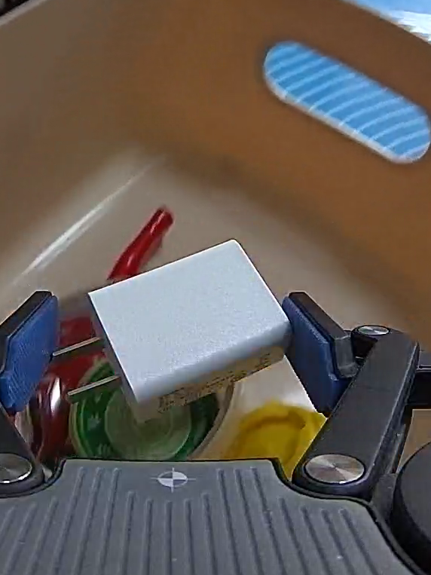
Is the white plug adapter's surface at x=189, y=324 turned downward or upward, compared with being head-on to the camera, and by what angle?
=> 30° upward
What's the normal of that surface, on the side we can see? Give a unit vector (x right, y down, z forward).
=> x=-0.04, y=-0.55, z=-0.83
